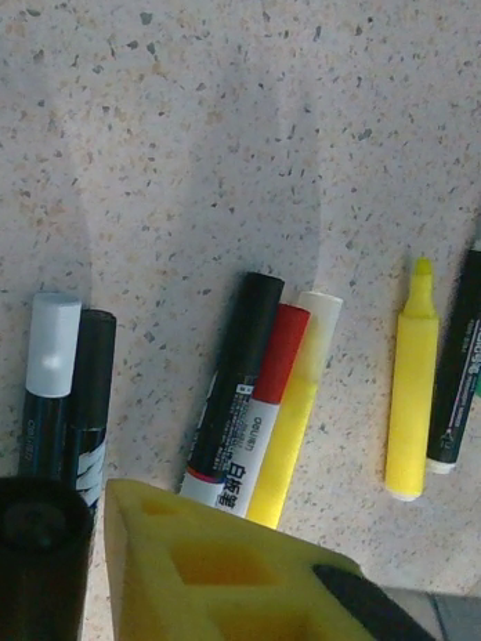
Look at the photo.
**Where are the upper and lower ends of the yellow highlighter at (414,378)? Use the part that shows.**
(424,258) and (403,500)

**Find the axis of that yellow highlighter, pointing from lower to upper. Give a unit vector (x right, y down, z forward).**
(-0.01, -0.94, -0.34)

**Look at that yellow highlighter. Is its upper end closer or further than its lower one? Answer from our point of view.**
closer

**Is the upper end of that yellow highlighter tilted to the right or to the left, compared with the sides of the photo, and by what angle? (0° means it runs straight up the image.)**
5° right

